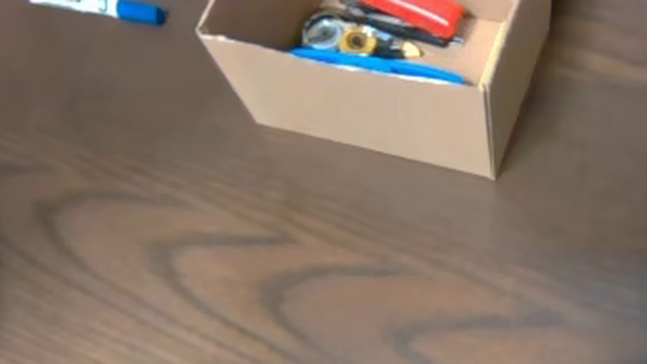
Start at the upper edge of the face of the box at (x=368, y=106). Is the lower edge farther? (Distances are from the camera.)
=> yep
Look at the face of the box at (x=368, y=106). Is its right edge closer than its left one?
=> yep
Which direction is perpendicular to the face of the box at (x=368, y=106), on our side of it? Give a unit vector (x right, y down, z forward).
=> x=-0.35, y=0.87, z=-0.34
